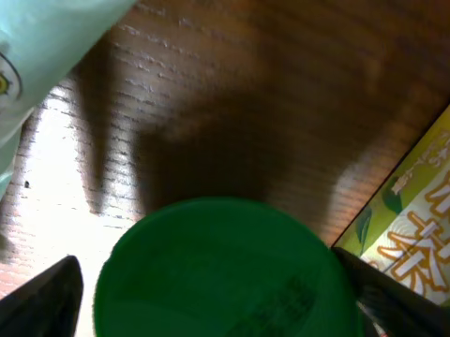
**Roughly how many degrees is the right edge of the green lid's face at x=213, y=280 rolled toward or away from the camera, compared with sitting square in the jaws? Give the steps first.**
Normal (right, down, forward): x=0.08, y=-0.56, z=-0.83
Line between the fingertips: x=1.00, y=0.01, z=0.08
Result: 1° away

